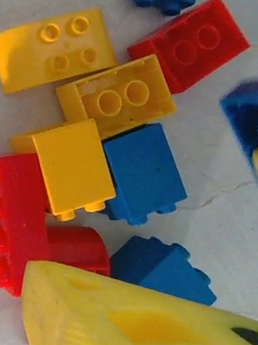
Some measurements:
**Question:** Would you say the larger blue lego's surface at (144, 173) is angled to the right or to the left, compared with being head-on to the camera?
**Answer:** right

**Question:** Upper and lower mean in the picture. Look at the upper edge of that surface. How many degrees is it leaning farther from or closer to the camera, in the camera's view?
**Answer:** 2 degrees closer

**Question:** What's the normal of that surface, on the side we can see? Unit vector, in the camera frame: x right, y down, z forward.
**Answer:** (0.56, 0.03, -0.83)

